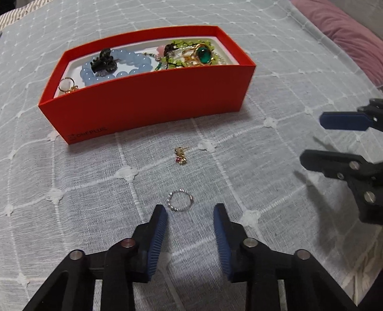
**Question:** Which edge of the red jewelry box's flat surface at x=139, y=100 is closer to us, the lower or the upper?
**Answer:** Upper

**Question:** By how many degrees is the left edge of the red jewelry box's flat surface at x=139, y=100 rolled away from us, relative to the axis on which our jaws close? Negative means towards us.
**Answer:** -14

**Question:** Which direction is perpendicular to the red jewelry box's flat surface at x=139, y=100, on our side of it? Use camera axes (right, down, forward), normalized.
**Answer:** (0.25, 0.86, -0.45)

